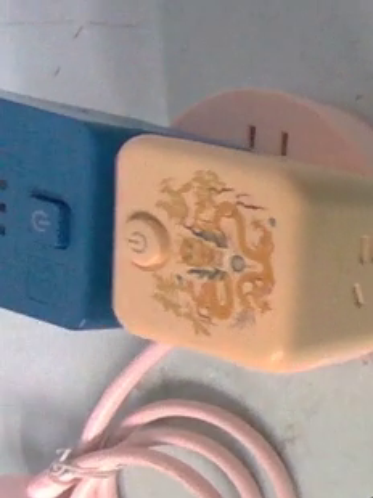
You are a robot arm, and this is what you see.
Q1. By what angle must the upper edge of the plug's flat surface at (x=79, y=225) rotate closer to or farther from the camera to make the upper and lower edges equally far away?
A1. Turn it 2° farther from the camera

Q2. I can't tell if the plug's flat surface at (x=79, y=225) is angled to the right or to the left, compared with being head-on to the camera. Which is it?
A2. Left

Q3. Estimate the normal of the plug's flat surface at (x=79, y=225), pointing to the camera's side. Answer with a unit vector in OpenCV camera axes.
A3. (-0.69, 0.03, -0.72)

